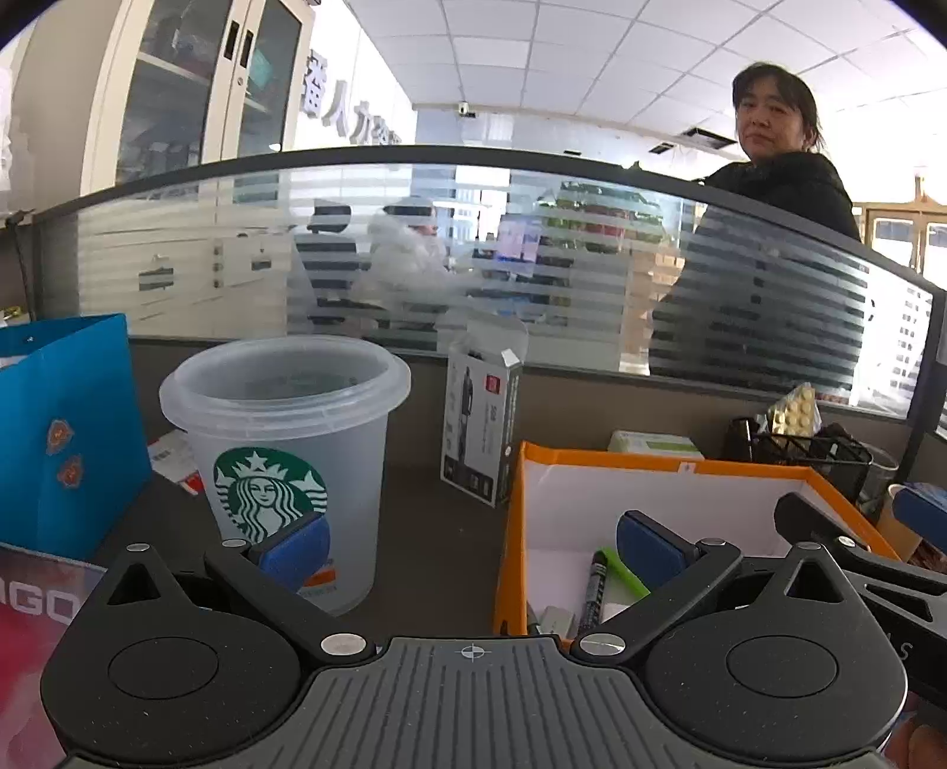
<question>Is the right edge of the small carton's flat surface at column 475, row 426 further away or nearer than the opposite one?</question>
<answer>Nearer</answer>
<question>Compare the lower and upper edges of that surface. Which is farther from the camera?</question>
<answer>Lower</answer>
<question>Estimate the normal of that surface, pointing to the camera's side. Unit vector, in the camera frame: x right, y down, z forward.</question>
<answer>x=-0.65, y=0.22, z=-0.73</answer>
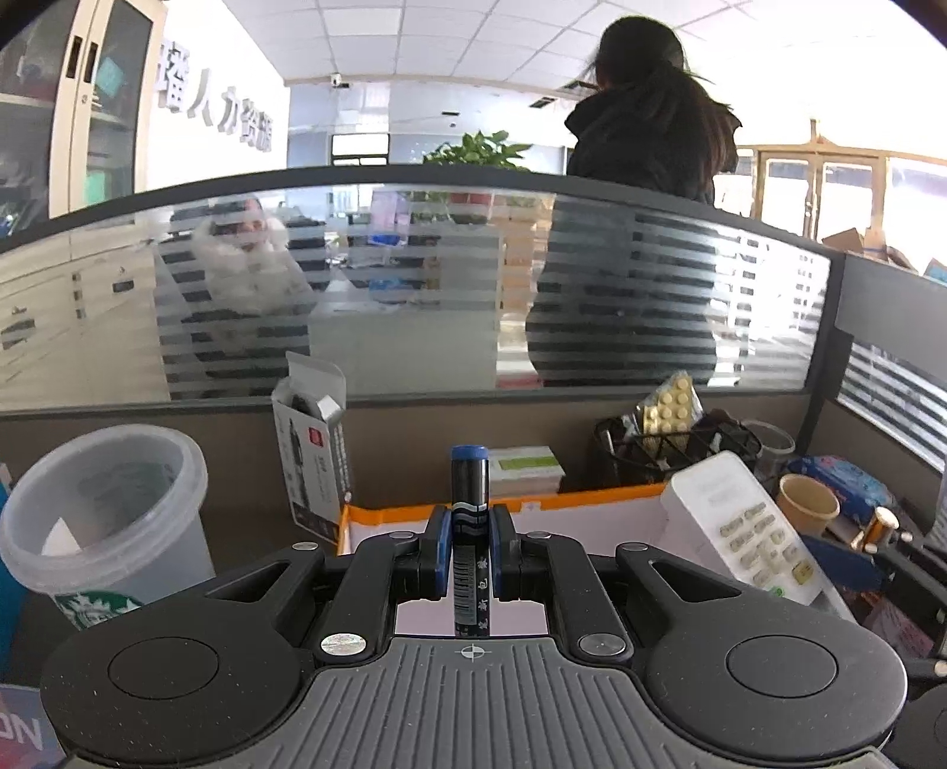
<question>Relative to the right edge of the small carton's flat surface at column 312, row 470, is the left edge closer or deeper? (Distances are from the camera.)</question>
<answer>Deeper</answer>
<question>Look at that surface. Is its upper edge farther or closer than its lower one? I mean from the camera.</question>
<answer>Closer</answer>
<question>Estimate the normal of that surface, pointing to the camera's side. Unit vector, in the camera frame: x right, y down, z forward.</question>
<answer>x=-0.45, y=0.35, z=-0.82</answer>
